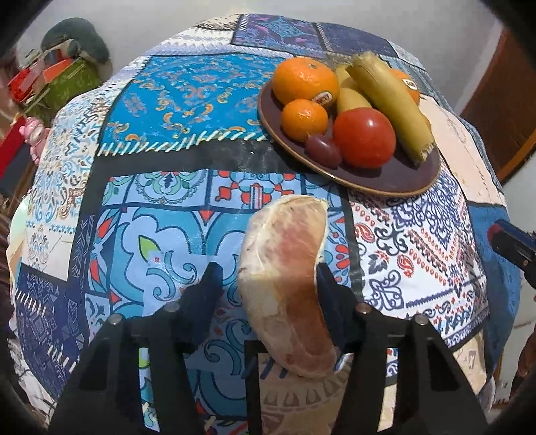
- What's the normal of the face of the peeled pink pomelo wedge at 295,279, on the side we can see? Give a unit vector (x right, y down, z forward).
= [0.26, -0.36, -0.90]
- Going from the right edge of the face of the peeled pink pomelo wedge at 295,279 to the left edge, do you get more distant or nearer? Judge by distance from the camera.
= nearer
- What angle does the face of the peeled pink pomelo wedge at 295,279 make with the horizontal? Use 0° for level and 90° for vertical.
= 13°
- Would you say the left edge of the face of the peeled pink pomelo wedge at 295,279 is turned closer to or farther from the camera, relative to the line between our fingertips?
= closer
